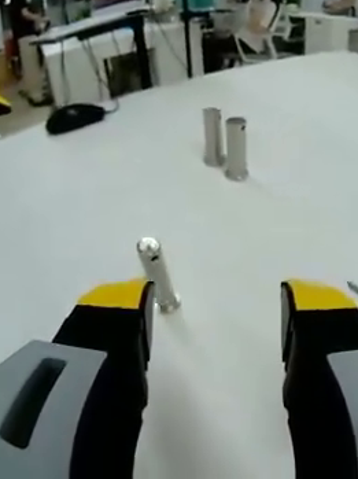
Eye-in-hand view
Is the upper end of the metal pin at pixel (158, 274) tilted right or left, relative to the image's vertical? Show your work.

Ends: upper (144, 237); lower (172, 311)
Result: Left.

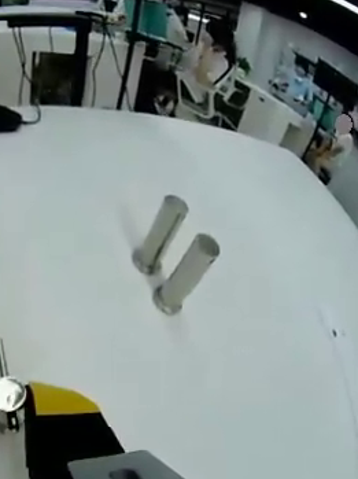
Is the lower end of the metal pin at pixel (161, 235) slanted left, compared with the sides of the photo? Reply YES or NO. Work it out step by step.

Ends: lower (140, 271); upper (179, 198)
Result: YES

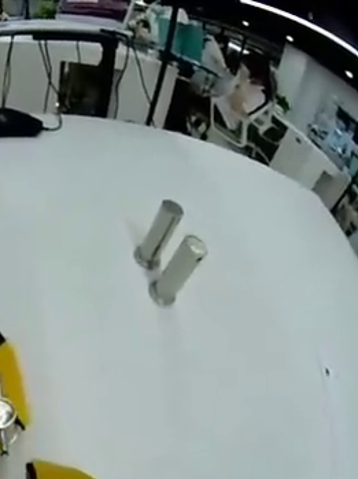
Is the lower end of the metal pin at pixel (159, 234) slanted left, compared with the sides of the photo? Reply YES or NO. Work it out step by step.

Ends: lower (142, 266); upper (175, 202)
Result: YES

